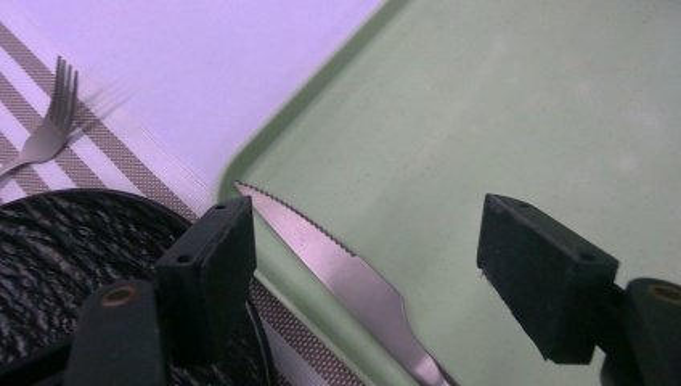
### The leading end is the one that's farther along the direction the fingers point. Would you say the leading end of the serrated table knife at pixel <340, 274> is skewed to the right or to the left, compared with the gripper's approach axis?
to the left

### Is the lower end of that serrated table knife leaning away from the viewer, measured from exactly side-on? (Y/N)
N

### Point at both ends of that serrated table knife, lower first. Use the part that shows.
<450, 385> and <243, 175>

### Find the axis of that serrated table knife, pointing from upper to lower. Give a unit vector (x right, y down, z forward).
[0.70, 0.65, -0.28]

